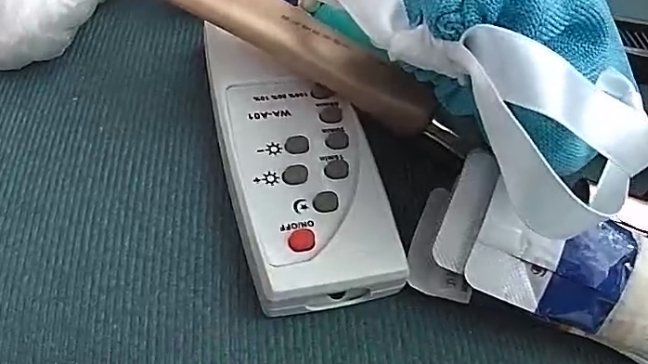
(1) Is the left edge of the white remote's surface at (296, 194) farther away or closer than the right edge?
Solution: closer
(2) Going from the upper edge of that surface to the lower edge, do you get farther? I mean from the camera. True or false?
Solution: false
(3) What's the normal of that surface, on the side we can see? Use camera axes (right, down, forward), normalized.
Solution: (0.15, -0.59, -0.79)
